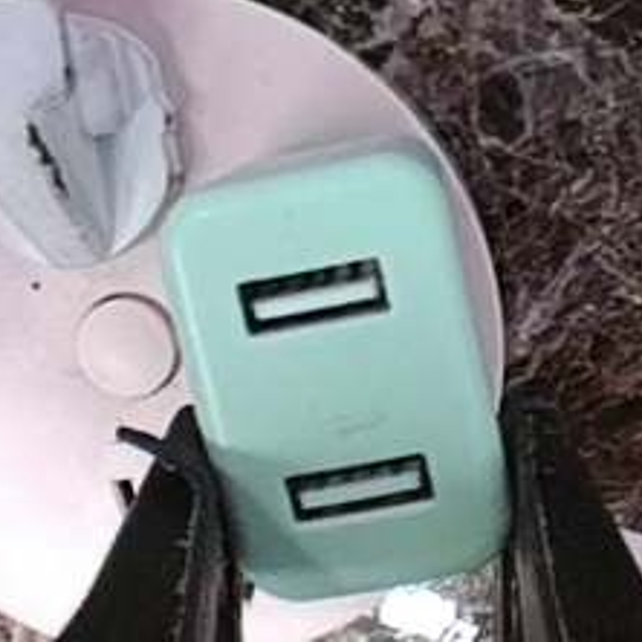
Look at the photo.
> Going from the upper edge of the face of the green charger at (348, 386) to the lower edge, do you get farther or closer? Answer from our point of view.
farther
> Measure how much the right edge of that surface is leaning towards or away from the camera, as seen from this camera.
2 degrees towards
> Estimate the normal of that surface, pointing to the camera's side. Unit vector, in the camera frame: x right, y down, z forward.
[-0.07, 0.20, -0.98]
